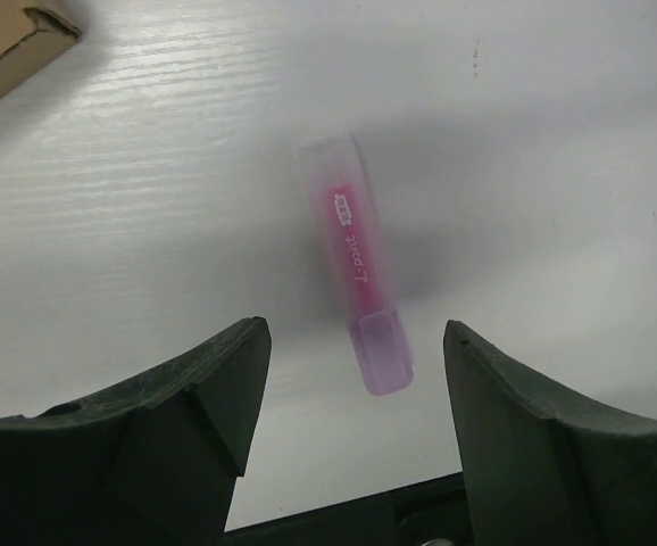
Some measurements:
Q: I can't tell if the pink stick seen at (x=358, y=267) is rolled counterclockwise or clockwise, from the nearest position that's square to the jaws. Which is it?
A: CCW
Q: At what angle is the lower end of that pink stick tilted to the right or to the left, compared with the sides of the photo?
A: 14 degrees right
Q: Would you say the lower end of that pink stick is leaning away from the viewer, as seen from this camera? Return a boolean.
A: True
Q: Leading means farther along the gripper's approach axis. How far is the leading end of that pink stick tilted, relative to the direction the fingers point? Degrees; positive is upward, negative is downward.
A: 55
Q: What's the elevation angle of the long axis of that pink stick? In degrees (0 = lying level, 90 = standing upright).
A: 6 degrees
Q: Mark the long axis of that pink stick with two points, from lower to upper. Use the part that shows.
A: (x=389, y=393) and (x=325, y=140)
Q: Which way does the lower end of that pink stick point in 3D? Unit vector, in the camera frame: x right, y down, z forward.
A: x=0.25, y=0.94, z=0.23
